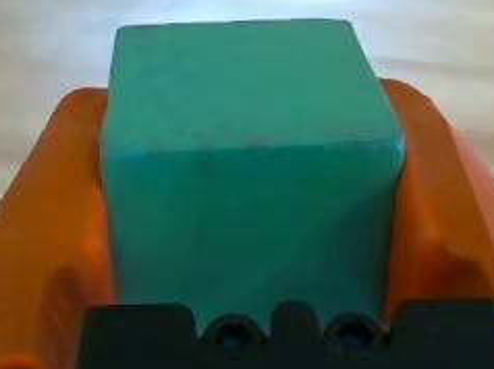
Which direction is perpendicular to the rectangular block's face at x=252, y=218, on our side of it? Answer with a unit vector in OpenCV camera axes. (0.09, 0.54, -0.83)
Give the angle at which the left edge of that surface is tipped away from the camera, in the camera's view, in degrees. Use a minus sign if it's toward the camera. -7
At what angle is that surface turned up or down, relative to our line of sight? 36 deg down
